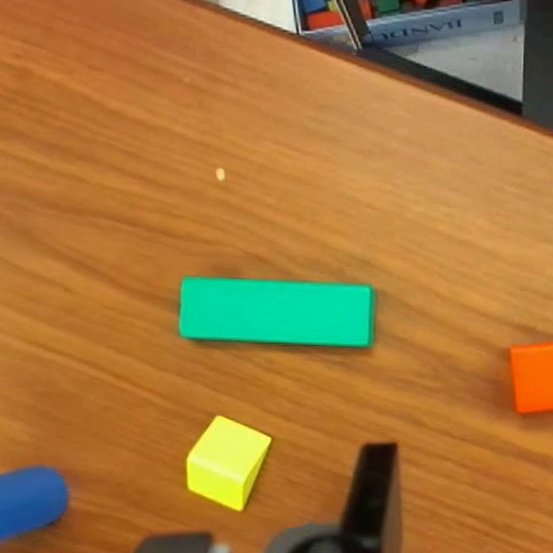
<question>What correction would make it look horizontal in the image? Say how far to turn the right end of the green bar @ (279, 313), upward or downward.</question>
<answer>Turn it up by 4 deg.</answer>
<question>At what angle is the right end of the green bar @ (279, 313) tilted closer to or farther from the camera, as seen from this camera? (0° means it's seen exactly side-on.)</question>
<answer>Closer by 17 deg.</answer>
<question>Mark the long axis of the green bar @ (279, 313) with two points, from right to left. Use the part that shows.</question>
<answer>(373, 319) and (181, 307)</answer>
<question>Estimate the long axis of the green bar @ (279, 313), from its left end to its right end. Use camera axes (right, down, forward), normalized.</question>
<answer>(0.95, 0.04, -0.30)</answer>
